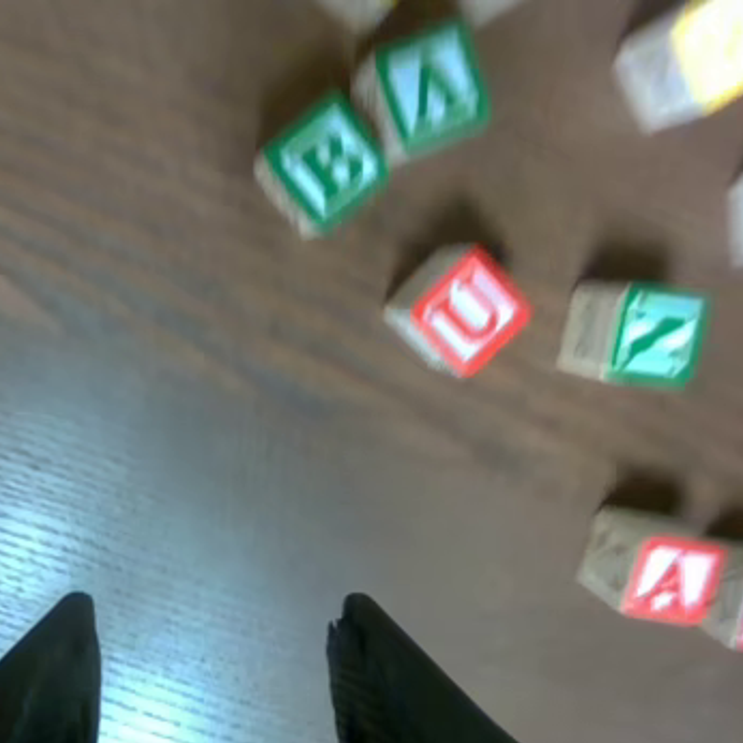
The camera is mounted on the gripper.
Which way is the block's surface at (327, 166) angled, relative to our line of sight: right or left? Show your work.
Normal (right, down, forward): [0.23, 0.15, -0.96]
Result: Right
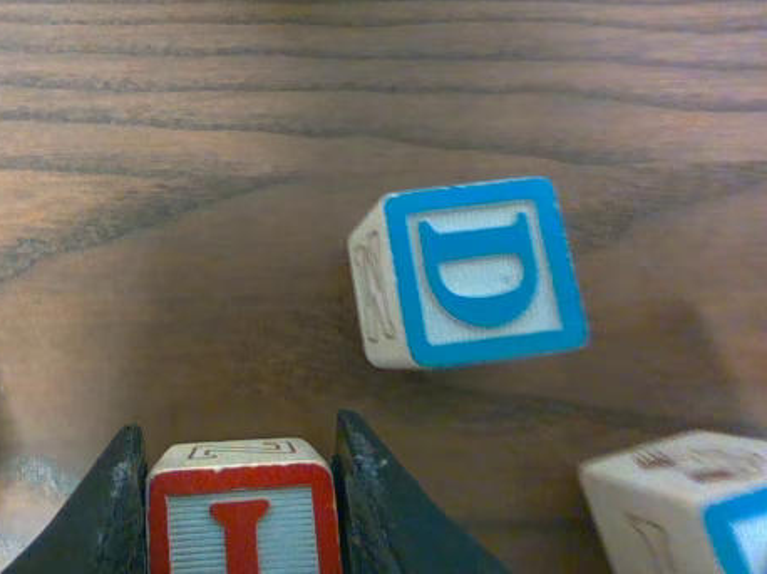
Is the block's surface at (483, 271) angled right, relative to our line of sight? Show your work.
Normal (right, down, forward): [0.25, -0.14, -0.96]
Result: Yep
